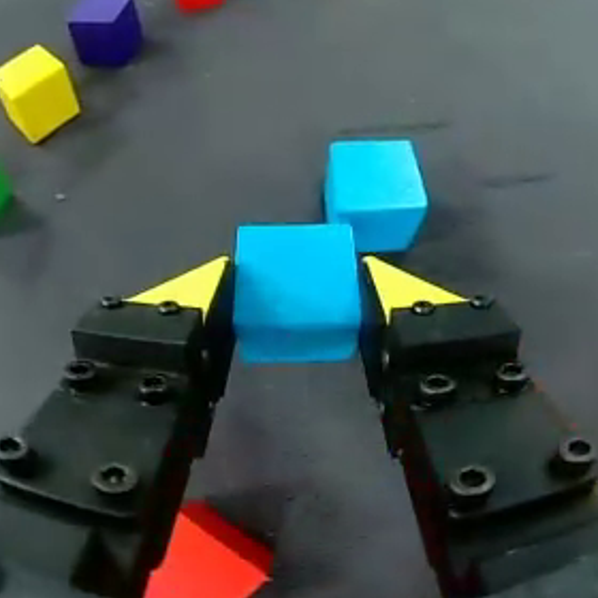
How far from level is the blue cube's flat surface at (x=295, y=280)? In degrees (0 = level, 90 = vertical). 4 deg
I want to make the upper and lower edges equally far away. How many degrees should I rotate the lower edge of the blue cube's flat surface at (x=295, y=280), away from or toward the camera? turn it away from the camera by 28 deg
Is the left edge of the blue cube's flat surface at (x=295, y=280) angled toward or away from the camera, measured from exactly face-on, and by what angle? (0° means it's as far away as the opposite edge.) 0 deg
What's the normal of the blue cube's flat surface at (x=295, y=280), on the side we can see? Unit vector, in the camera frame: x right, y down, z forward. (0.01, -0.44, -0.90)
